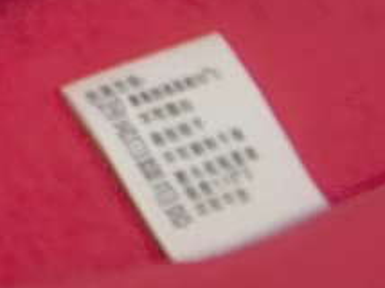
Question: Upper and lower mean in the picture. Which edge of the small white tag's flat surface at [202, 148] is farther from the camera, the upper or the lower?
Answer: the upper edge

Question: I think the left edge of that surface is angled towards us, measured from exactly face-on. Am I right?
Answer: yes

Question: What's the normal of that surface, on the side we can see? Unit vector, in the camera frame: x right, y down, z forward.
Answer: x=0.41, y=-0.37, z=-0.84

